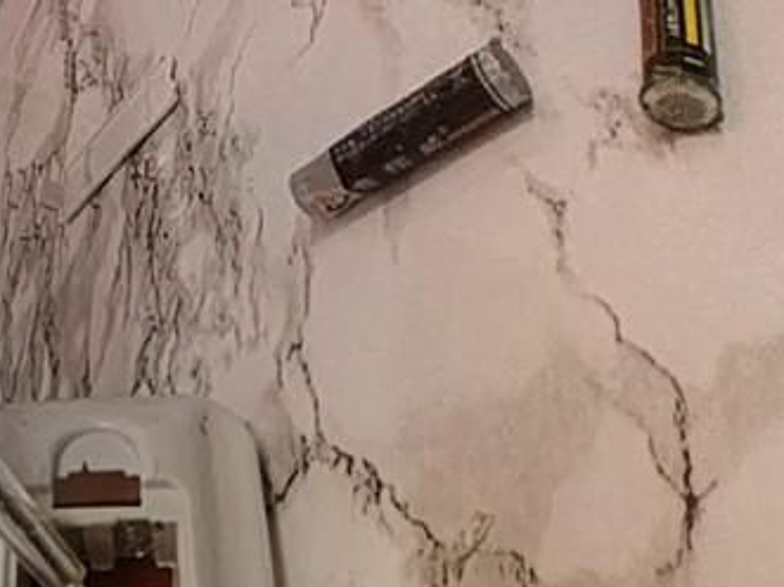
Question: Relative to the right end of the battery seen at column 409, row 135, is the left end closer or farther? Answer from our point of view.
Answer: Farther

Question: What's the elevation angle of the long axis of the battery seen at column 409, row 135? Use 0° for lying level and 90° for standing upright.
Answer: 1 degree

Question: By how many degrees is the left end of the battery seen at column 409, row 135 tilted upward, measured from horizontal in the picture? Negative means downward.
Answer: -31

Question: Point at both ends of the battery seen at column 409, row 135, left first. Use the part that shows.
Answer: column 299, row 204 and column 521, row 69

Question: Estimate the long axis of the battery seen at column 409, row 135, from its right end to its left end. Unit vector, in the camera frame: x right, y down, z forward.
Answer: (-0.77, 0.38, 0.51)

